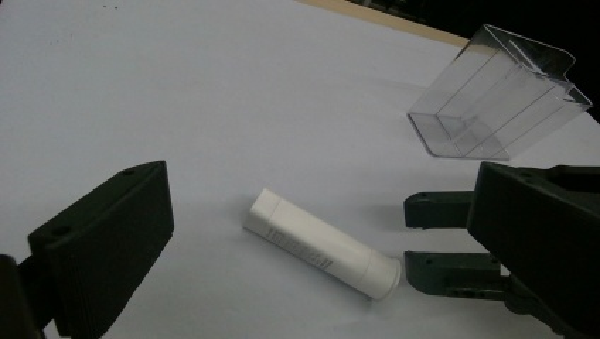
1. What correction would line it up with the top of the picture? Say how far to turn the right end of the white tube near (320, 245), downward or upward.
Turn it 29° upward
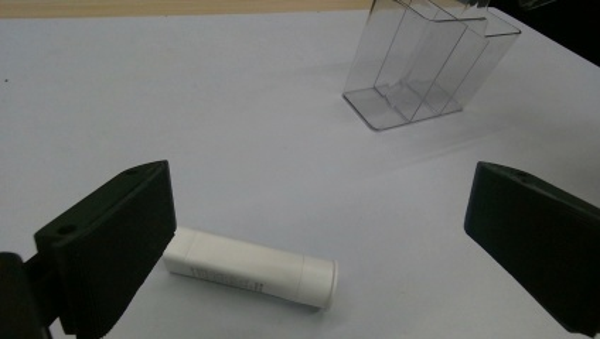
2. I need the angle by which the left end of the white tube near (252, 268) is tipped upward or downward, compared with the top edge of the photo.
14° upward
